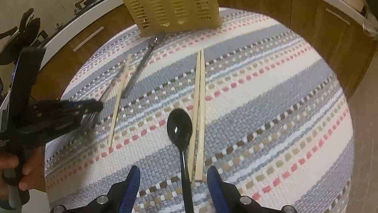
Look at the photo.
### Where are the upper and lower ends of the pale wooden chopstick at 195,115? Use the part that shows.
199,50 and 188,181

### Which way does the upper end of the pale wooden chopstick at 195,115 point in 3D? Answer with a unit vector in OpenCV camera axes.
(0.09, -0.84, 0.53)

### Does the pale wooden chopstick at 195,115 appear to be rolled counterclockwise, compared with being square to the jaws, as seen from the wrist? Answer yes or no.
no

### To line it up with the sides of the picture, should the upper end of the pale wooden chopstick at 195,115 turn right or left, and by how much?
turn it 5° left

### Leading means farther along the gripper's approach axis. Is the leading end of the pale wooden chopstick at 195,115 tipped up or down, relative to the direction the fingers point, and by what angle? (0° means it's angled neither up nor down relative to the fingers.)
53° up

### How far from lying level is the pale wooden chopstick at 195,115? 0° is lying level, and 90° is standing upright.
0°

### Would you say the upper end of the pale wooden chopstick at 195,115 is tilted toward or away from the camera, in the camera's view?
away

